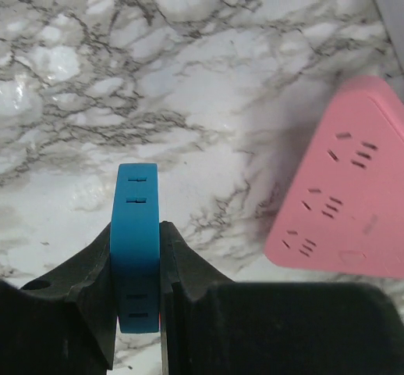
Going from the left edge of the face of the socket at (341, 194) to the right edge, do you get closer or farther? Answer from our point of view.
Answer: closer
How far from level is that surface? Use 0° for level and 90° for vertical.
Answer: 45°
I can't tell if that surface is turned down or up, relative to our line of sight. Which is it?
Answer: down
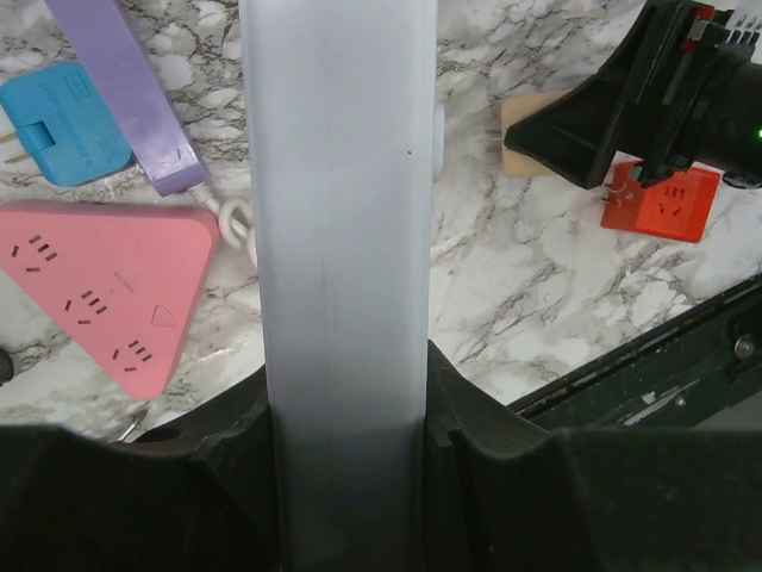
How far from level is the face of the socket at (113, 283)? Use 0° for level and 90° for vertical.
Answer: 11°
